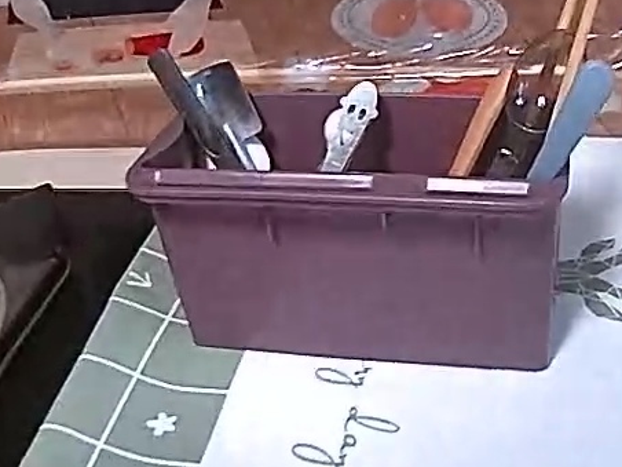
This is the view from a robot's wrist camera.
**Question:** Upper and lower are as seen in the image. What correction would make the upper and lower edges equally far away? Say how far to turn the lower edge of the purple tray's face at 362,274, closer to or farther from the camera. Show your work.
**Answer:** Normal (right, down, forward): (-0.26, 0.61, -0.75)
Result: turn it closer to the camera by 42°

